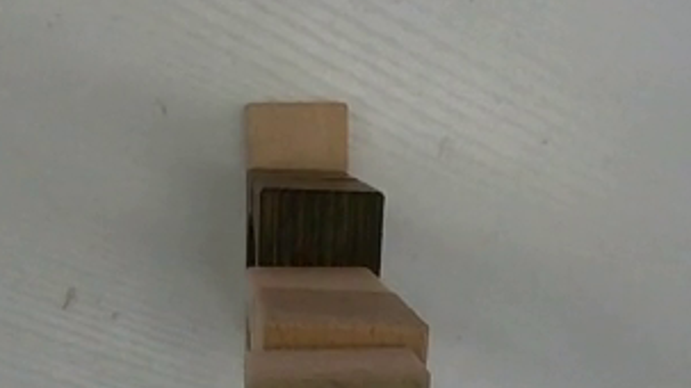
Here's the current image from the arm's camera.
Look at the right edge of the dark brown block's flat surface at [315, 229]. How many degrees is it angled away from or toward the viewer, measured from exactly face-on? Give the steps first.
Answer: Normal (right, down, forward): [0.14, 0.09, -0.99]
Result: away by 6 degrees
